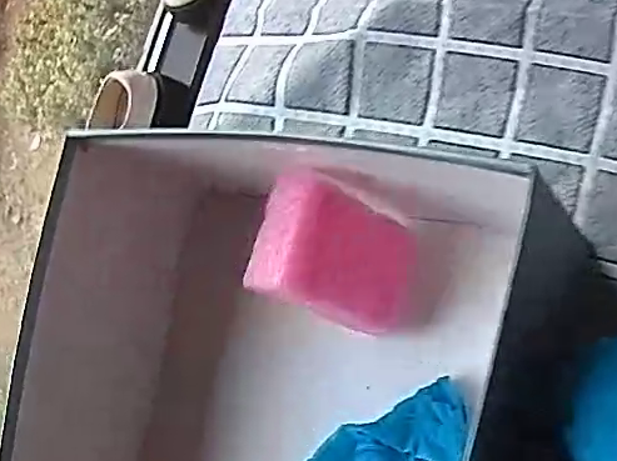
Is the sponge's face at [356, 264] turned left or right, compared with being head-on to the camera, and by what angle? right by 48°
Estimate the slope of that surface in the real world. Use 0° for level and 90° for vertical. 76°
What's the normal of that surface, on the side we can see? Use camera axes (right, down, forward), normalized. (0.69, 0.08, -0.72)
